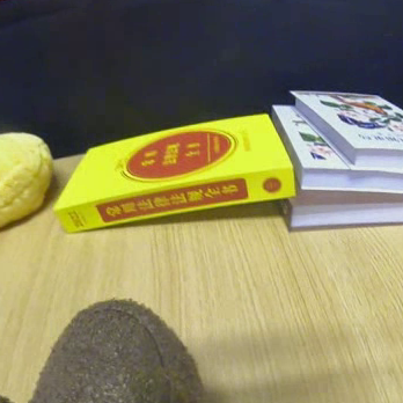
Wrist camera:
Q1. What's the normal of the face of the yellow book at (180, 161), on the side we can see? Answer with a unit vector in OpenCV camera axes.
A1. (-0.23, -0.80, -0.55)

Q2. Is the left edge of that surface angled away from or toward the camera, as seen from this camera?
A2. Away from the camera

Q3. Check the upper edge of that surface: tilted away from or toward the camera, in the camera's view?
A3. Away from the camera

